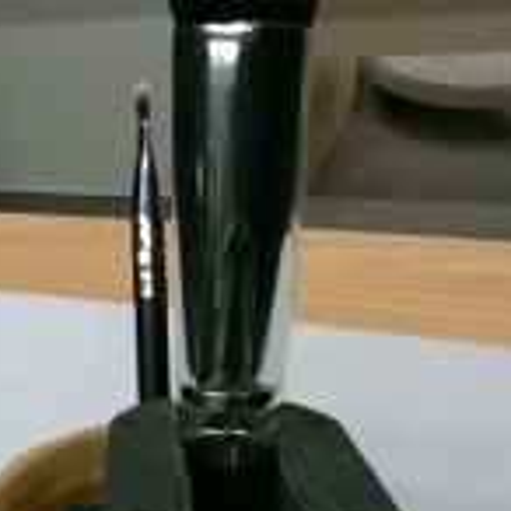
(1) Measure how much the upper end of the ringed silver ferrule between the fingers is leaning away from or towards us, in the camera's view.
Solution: 10 deg towards
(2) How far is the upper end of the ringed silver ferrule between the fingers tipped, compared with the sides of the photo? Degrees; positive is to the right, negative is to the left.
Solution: 3
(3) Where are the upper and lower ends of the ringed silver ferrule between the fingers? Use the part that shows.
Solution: 246,22 and 227,432
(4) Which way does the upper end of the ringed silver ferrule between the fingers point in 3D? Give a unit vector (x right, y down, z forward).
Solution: (0.04, -0.98, -0.18)
